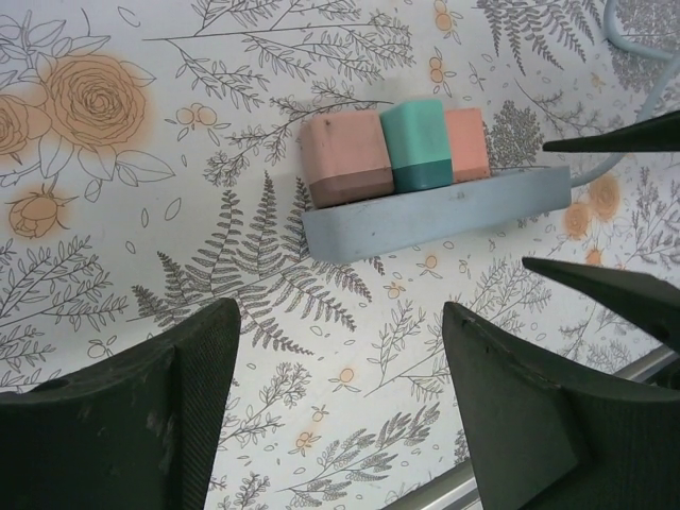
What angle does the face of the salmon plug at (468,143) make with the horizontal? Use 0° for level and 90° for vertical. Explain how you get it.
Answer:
Normal (right, down, forward): [0.57, -0.05, -0.82]
Up: [0.43, 0.00, -0.90]
Result: 9°
